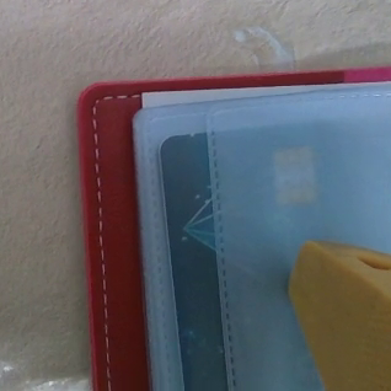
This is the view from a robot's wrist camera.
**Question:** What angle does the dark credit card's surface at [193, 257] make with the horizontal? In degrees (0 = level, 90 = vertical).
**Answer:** 3°

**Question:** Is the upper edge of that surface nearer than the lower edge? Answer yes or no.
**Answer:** yes

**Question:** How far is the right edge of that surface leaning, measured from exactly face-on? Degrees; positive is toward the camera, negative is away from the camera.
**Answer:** -16

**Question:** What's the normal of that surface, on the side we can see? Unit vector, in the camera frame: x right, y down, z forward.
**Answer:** (0.28, 0.20, -0.94)

